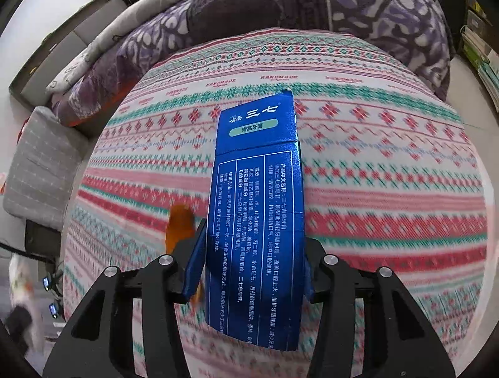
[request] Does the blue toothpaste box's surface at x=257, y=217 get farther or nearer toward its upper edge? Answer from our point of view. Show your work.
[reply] Normal (right, down, forward): (-0.43, -0.27, -0.86)
Result: farther
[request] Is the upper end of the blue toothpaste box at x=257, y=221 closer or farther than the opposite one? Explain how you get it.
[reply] Ends: upper x=261, y=89; lower x=249, y=351
Axis, lower to upper (right, down, forward): (0.05, -0.96, 0.28)
Result: farther
